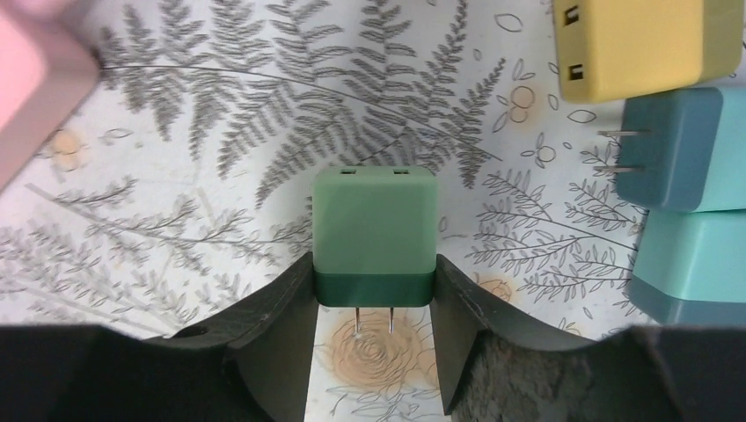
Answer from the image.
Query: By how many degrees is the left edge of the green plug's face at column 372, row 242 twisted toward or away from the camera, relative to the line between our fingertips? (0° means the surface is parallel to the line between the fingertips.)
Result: Away from the camera by 1°.
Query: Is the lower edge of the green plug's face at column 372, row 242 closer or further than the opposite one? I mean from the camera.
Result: Further.
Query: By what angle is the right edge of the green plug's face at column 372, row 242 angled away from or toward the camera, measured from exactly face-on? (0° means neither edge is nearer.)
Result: Toward the camera by 2°.
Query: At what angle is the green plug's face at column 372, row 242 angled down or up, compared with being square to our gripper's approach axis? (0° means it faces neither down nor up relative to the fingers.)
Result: Up by 34°.
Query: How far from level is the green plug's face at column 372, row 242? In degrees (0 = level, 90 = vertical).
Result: 2°.
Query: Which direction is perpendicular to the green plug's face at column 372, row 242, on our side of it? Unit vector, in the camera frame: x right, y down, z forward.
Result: (-0.04, 0.26, -0.96)
